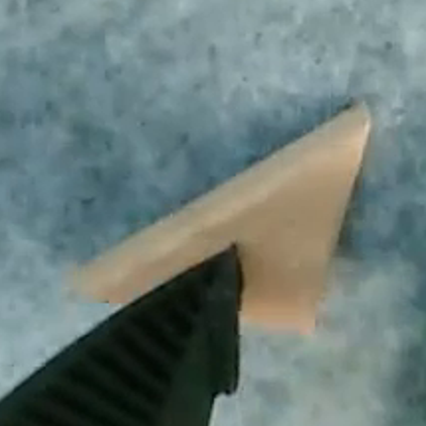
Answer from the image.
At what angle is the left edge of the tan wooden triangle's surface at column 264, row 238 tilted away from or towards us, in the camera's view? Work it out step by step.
Normal (right, down, forward): x=-0.09, y=0.61, z=-0.79
Result: 3° away
